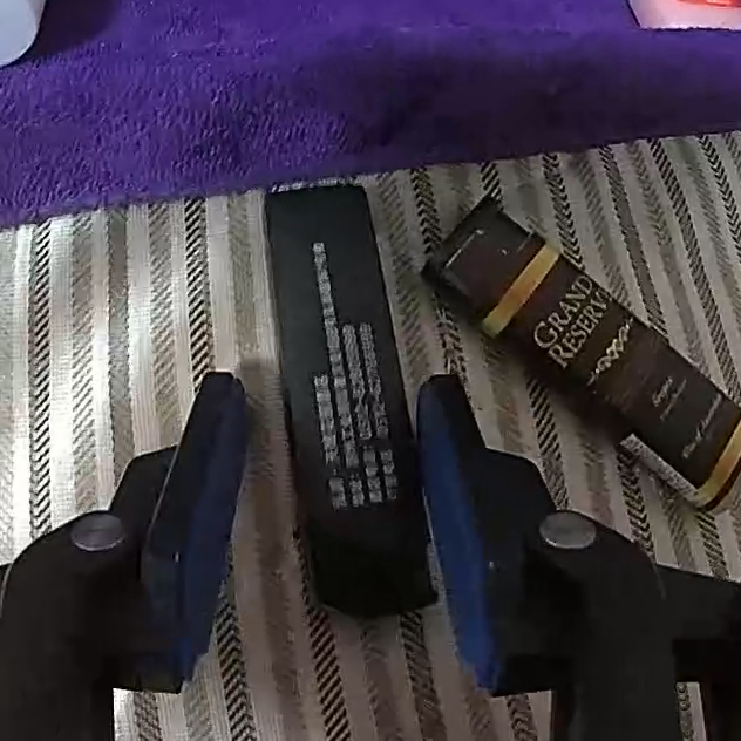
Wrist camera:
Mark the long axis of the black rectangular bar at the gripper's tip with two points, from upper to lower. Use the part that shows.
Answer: (x=322, y=184) and (x=376, y=619)
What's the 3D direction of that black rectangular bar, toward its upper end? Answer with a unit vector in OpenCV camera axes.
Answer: [-0.13, -0.97, 0.21]
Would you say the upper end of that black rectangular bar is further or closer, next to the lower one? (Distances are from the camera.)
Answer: Further.
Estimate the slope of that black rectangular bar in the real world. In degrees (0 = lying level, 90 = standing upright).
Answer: 2 degrees.
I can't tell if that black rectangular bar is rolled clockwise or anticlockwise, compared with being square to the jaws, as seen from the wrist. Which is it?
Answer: Anticlockwise.
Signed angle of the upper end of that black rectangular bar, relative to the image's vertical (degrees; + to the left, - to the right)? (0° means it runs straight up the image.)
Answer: 7
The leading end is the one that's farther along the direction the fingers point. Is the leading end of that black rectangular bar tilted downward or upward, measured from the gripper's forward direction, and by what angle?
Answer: 49 degrees upward.
